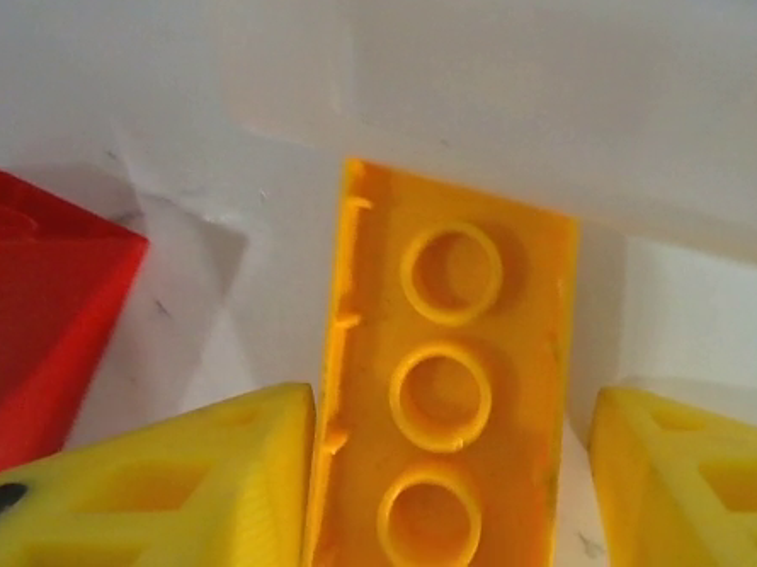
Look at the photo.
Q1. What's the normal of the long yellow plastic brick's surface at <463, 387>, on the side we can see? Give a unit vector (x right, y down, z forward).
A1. (-0.24, 0.06, -0.97)

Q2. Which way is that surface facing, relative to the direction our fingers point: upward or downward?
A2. upward

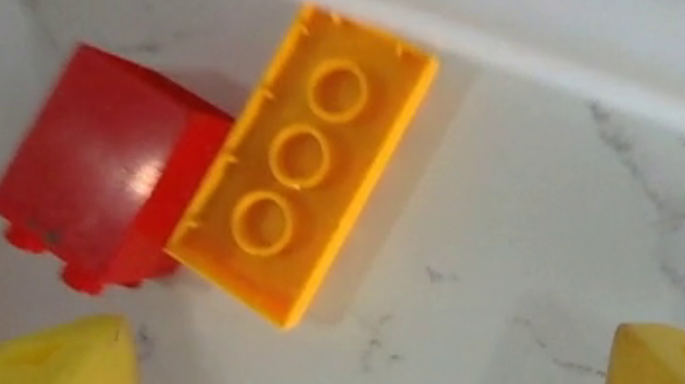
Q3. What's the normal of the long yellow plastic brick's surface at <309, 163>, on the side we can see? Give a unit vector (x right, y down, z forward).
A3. (-0.26, 0.00, -0.96)

